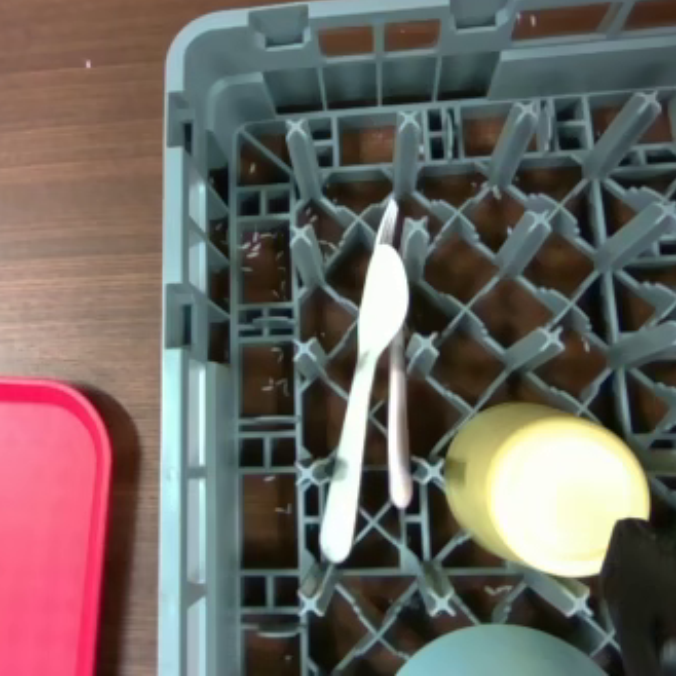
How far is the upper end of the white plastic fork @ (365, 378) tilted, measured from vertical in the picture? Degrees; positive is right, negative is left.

12

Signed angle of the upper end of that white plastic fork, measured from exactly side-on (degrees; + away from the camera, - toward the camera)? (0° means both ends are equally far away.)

-6

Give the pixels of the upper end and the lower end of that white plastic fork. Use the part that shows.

(400, 203) and (327, 560)

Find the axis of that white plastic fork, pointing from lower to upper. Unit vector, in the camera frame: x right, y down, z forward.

(0.20, -0.98, -0.05)

